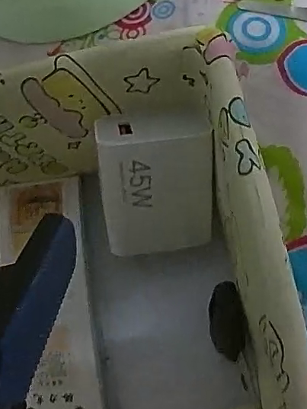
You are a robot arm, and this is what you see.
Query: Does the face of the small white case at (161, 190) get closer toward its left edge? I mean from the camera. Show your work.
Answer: Normal (right, down, forward): x=0.13, y=0.53, z=-0.84
Result: Yes.
